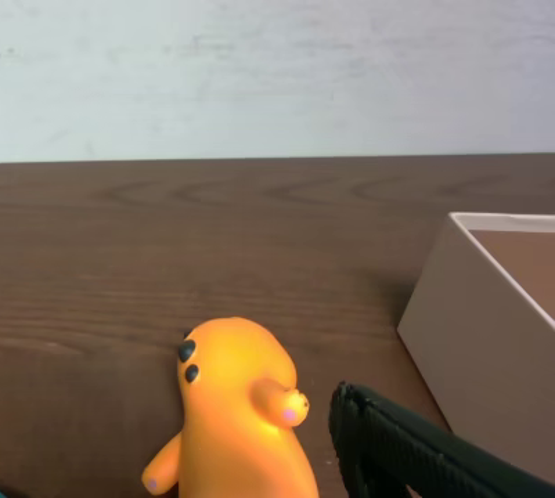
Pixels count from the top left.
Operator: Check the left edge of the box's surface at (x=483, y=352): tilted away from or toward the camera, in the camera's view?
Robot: Away from the camera
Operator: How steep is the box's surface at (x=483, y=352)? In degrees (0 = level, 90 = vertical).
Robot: 88°
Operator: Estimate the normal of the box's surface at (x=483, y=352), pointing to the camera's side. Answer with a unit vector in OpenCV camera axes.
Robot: (-0.98, -0.02, -0.20)
